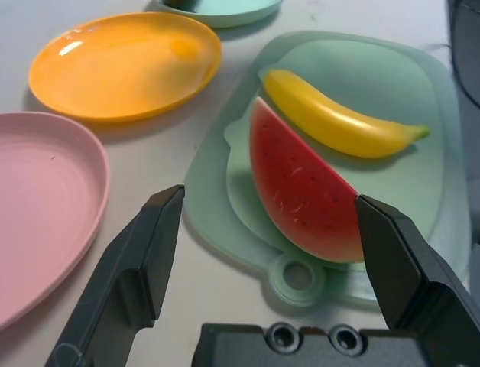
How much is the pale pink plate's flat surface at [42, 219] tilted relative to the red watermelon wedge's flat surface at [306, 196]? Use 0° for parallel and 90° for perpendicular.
62°
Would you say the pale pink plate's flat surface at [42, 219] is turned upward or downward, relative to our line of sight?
up
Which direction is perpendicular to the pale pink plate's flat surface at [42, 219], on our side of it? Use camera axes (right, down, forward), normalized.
(-0.07, -0.58, -0.81)
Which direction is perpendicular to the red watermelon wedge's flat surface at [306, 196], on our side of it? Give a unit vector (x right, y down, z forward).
(-0.81, 0.09, -0.58)
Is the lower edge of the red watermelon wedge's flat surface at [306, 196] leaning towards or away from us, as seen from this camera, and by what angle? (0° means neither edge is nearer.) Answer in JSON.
{"direction": "away", "degrees": 9}
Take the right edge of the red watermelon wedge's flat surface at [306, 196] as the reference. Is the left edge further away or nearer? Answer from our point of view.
further away
